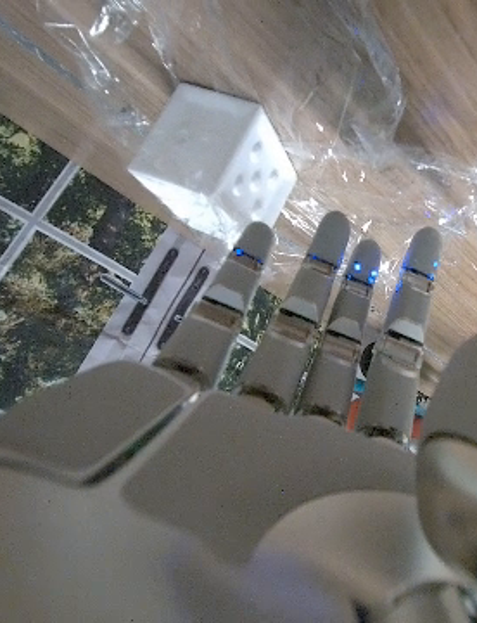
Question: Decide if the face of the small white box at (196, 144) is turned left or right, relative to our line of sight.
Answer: Left.

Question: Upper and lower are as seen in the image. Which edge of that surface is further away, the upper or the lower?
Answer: The upper edge.

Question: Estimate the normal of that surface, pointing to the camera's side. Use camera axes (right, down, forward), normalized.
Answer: [-0.42, -0.33, -0.84]

